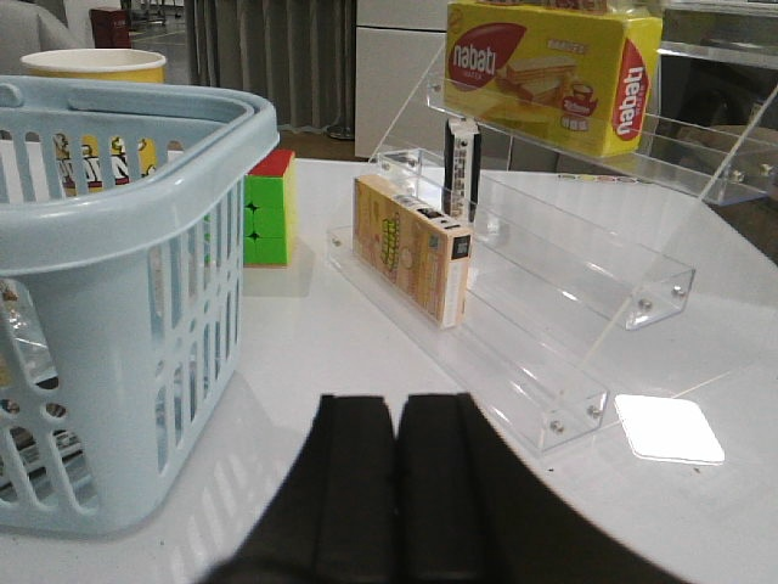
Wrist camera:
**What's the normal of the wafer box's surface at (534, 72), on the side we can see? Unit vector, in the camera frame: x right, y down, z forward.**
x=-0.87, y=0.21, z=-0.45

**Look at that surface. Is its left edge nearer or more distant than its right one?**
More distant.

